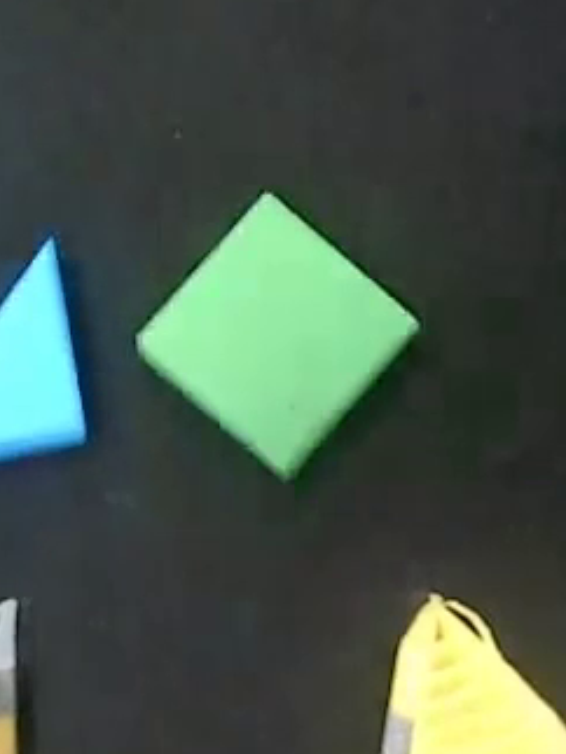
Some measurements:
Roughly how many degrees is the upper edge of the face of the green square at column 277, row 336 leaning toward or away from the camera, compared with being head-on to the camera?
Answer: 6 deg away
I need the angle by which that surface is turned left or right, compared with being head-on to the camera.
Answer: 3 deg right
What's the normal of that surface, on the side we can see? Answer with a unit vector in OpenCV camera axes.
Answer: x=0.05, y=-0.06, z=-1.00
